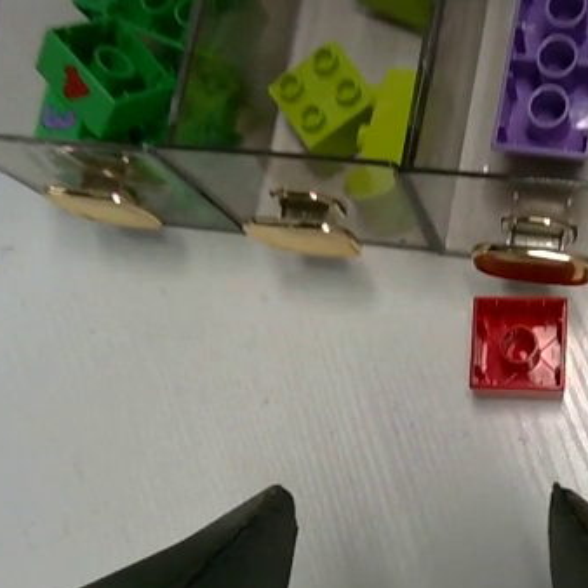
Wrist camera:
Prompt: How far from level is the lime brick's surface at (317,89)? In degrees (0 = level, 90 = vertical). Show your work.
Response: Normal (right, down, forward): [-0.39, -0.26, -0.88]
Up: [-0.36, -0.30, -0.88]
Result: 2 deg

